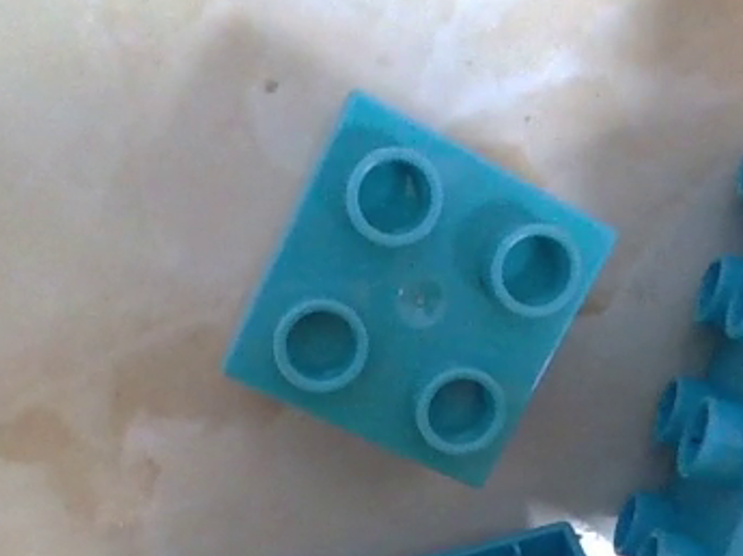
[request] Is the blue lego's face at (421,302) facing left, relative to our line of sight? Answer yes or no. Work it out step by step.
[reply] Normal (right, down, forward): x=0.13, y=0.10, z=-0.99
Result: no
